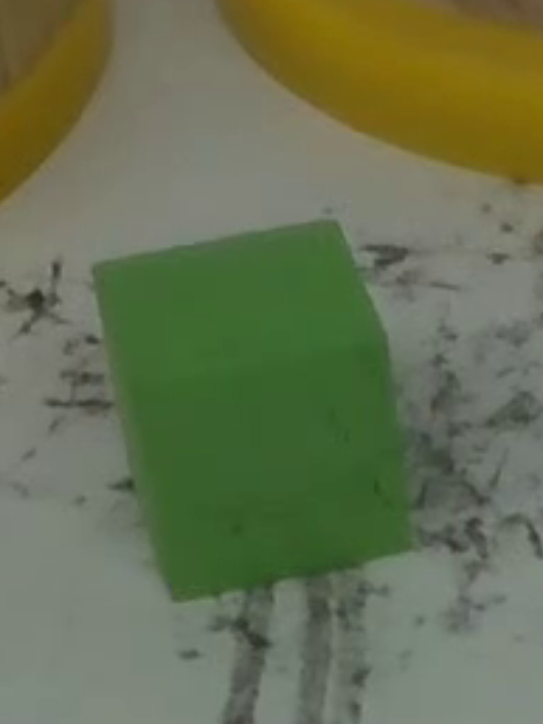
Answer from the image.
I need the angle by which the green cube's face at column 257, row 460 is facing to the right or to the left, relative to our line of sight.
7 degrees to the right.
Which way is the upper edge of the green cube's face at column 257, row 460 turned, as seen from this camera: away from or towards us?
Towards us.
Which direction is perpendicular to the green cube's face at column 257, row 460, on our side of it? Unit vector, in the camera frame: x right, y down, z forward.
[0.11, 0.44, -0.89]
